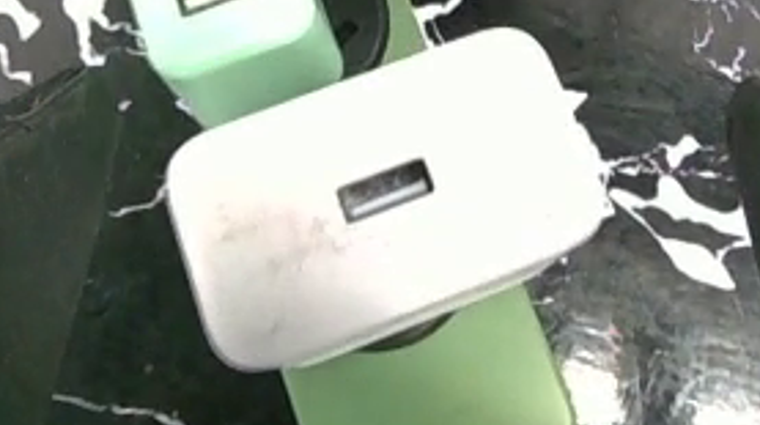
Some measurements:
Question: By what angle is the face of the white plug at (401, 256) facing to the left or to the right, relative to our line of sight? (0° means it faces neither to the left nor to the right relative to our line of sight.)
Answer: Left by 3°

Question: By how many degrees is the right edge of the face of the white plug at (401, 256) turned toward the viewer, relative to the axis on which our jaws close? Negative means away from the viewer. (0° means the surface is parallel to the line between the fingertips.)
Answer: 2

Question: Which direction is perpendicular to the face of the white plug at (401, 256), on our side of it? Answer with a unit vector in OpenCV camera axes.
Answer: x=-0.07, y=-0.04, z=-1.00

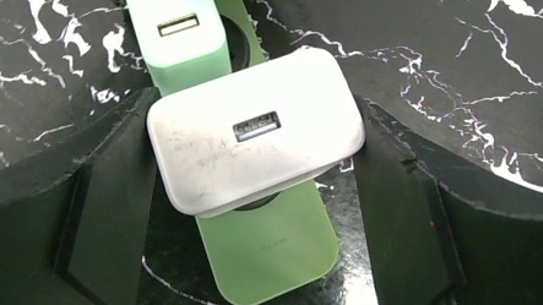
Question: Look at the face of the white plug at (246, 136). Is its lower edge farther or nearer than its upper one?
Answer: Nearer

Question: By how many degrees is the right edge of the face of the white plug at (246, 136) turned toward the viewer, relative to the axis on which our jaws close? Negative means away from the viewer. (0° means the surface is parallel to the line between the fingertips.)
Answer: -4

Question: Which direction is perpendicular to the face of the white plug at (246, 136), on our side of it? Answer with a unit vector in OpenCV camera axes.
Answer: x=0.08, y=-0.13, z=-0.99

